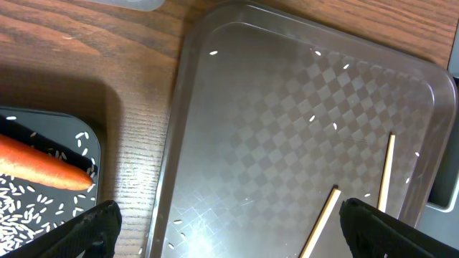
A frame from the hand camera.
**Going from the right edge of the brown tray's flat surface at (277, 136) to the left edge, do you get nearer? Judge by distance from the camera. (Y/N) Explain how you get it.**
Normal (right, down, forward): [0.20, 0.17, -0.96]
Result: Y

